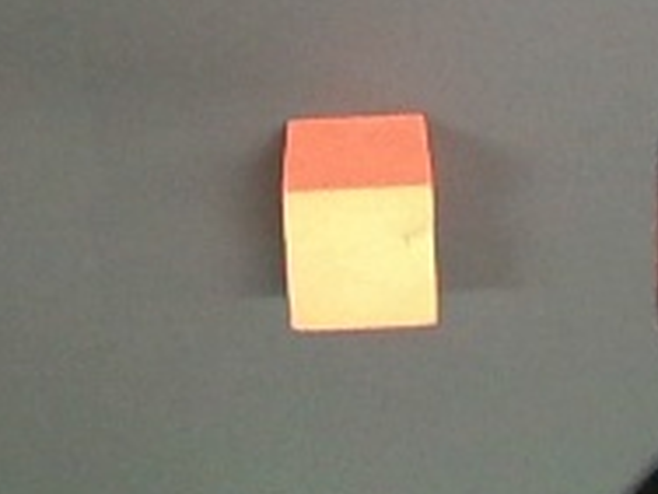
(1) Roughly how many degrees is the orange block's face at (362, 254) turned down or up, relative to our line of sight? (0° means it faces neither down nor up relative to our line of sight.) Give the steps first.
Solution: Normal (right, down, forward): (-0.01, 0.53, -0.85)
Result: Down by 32 deg
